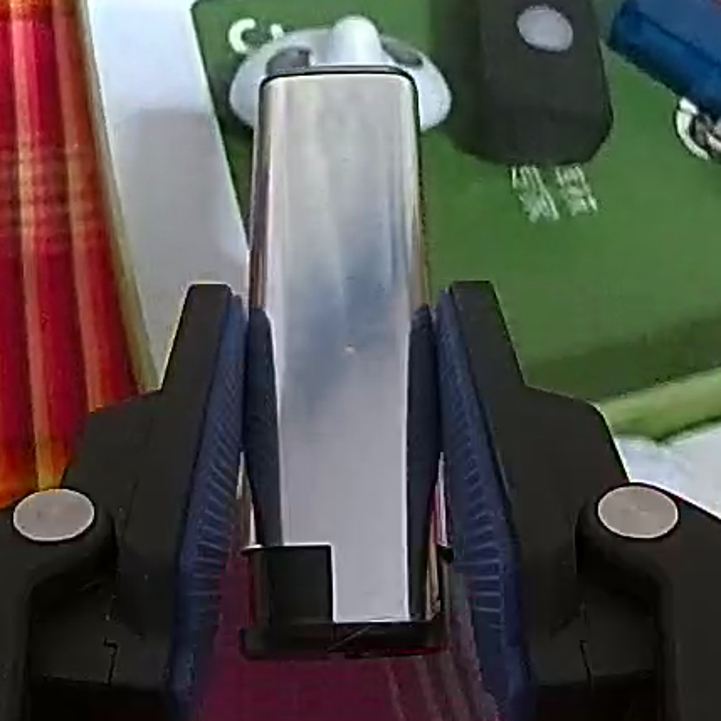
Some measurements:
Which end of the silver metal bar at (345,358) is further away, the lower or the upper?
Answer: upper
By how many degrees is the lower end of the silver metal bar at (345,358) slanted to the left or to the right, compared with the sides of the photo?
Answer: right by 2 degrees
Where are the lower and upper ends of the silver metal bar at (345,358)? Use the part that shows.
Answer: (356,646) and (334,67)
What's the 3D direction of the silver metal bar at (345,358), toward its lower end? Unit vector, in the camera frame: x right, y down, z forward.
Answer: x=0.04, y=0.95, z=-0.30
